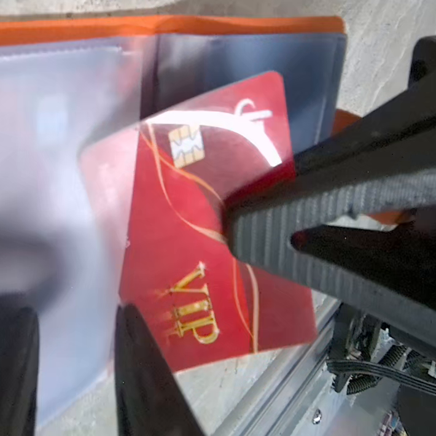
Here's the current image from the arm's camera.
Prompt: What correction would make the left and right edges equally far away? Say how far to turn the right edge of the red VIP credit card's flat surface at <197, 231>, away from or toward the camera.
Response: Turn it toward the camera by 29°

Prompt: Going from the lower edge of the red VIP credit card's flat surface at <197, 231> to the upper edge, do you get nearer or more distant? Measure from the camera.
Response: Nearer

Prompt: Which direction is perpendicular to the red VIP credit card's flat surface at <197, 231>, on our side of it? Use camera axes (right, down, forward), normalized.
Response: (0.48, 0.40, -0.78)

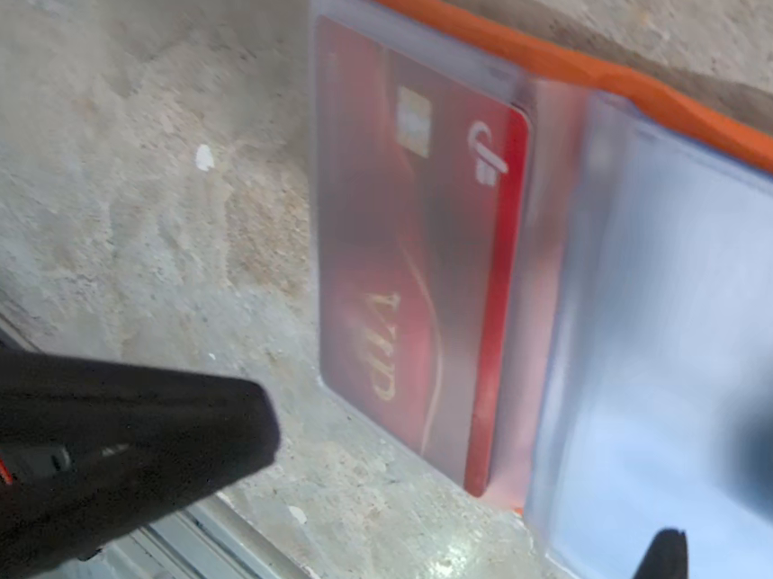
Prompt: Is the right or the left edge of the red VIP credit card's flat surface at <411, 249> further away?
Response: Left

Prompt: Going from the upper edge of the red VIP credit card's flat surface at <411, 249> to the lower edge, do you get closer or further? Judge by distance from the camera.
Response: Further

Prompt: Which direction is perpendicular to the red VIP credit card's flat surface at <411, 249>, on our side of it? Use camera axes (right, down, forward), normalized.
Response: (-0.80, 0.34, -0.50)

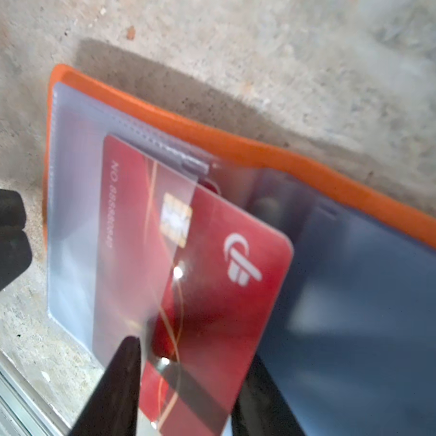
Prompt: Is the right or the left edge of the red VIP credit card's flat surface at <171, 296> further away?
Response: Left

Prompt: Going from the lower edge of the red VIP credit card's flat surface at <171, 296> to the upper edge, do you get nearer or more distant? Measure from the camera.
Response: Nearer

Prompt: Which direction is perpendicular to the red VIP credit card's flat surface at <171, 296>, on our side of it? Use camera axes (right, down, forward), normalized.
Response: (-0.56, 0.25, -0.79)

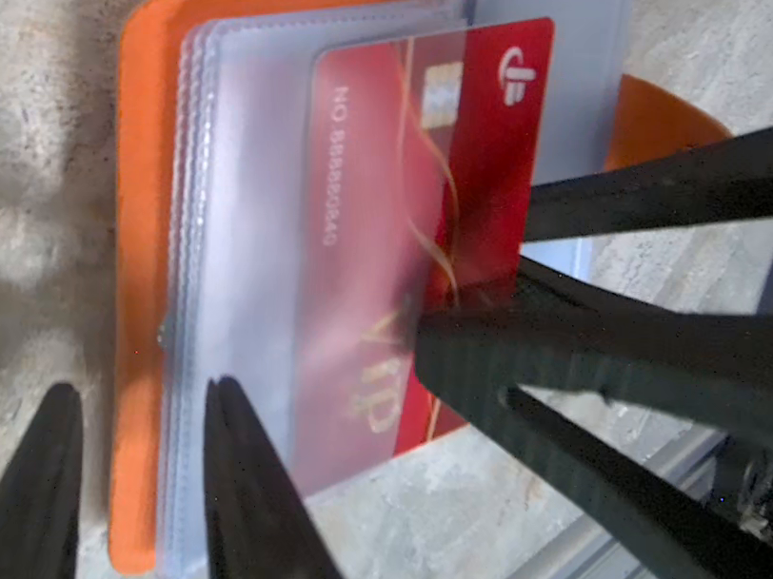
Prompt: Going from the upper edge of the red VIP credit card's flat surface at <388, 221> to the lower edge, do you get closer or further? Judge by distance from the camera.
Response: Further

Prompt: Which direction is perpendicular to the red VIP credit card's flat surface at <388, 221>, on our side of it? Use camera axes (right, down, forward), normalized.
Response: (0.71, 0.45, -0.55)

